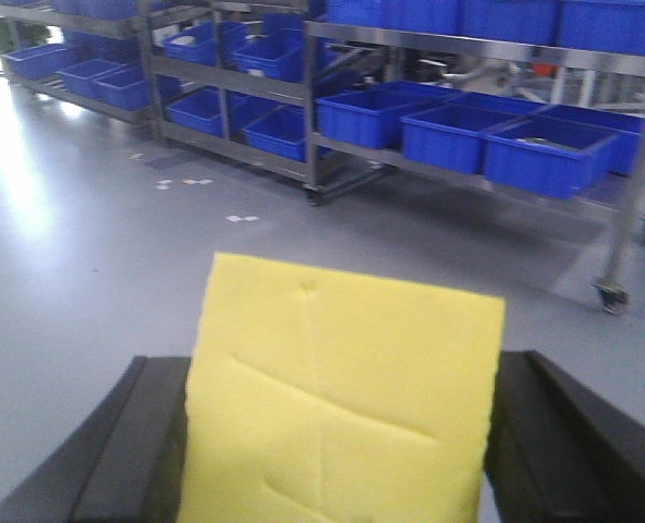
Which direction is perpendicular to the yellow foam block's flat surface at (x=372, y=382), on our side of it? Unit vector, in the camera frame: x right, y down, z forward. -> (-0.09, -0.18, -0.98)
